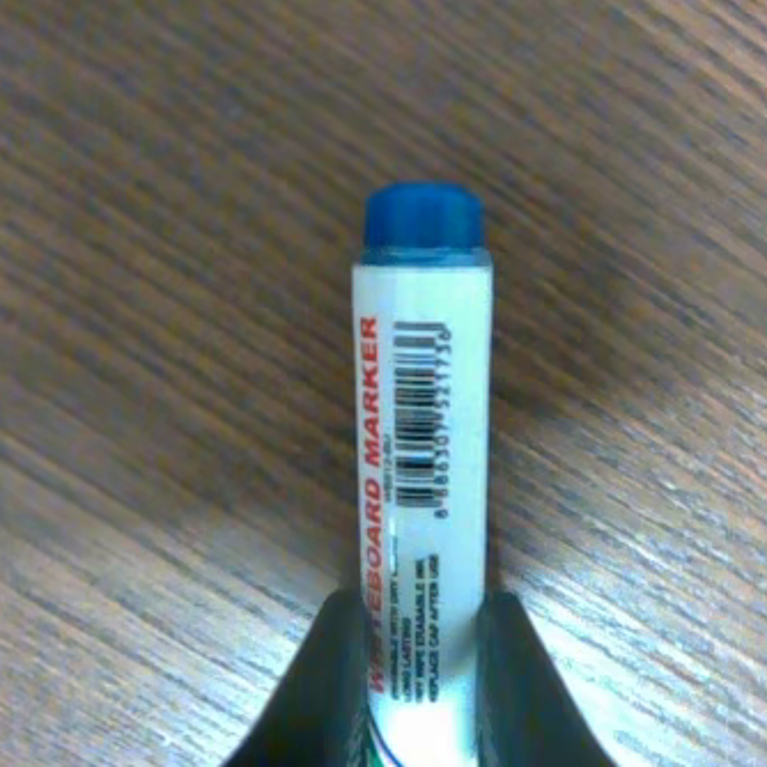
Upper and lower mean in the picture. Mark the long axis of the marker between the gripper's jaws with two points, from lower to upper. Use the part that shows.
426,765 and 419,182

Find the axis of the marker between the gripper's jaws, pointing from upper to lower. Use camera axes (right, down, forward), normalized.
[0.03, 0.95, 0.31]

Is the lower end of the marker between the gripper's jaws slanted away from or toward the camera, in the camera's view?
away

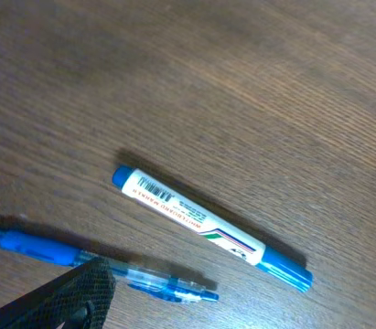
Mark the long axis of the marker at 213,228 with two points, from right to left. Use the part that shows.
310,284 and 115,171

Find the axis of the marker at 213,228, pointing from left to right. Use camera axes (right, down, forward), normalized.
[0.85, 0.53, -0.02]

